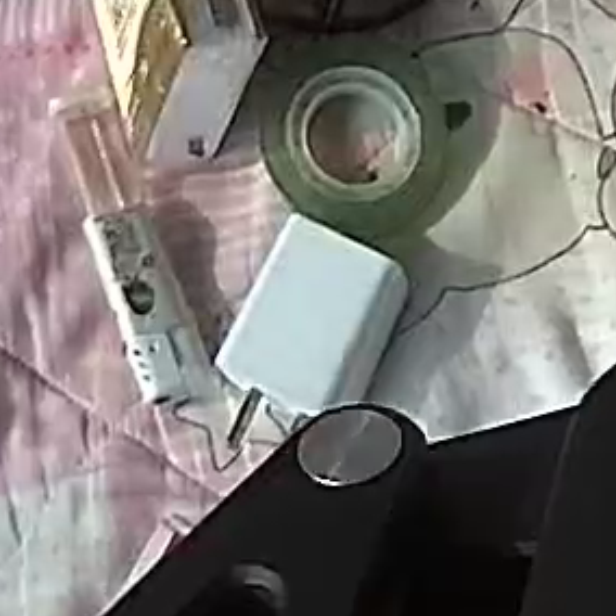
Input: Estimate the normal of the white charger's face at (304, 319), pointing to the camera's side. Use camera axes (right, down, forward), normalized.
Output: [-0.21, -0.33, -0.92]
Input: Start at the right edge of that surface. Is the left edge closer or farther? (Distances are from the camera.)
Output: farther
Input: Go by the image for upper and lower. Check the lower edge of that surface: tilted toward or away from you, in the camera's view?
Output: toward me
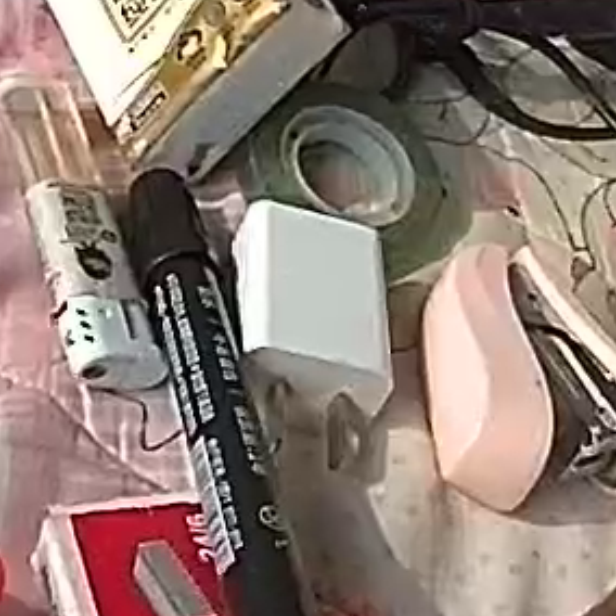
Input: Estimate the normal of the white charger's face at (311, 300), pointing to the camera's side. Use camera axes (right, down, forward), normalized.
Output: [0.31, -0.64, -0.70]
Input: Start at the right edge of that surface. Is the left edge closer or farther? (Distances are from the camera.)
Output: closer
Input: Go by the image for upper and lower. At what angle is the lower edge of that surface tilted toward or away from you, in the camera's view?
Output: 43 degrees toward me
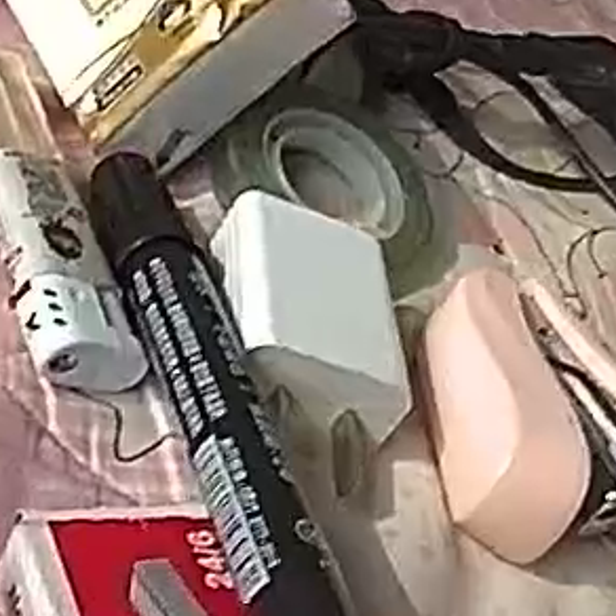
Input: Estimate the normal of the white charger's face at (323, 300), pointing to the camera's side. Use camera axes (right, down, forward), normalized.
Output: [0.45, -0.68, -0.58]
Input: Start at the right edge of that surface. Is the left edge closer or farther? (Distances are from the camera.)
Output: closer
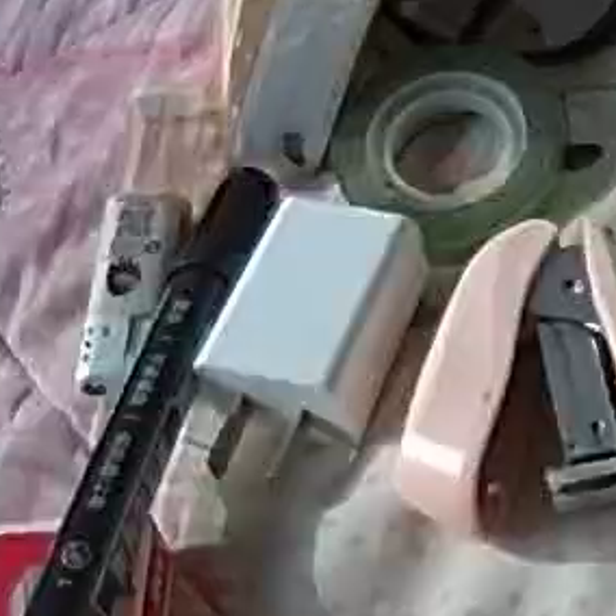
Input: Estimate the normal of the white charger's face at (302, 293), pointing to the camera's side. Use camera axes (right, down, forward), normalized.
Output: [-0.24, -0.58, -0.78]
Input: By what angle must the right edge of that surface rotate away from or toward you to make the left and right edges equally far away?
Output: turn it 18 degrees away from me
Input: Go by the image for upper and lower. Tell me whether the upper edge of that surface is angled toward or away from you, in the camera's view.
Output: away from me
